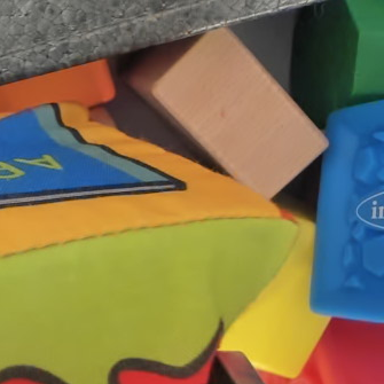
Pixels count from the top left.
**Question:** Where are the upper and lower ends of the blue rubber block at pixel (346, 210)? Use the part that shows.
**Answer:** (352, 102) and (340, 317)

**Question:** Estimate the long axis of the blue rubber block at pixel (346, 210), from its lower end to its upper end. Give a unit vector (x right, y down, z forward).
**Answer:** [0.07, -0.98, 0.16]

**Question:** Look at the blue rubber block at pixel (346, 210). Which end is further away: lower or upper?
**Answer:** The upper end.

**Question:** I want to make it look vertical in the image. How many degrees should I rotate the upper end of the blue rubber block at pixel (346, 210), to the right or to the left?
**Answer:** Turn it 3 deg to the left.

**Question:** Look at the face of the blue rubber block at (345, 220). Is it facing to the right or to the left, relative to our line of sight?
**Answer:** To the left.

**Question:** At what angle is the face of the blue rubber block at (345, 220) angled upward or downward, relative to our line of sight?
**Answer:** 10 deg upward.

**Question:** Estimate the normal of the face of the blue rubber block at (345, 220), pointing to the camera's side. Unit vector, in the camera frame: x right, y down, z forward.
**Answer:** [-0.71, -0.17, -0.68]

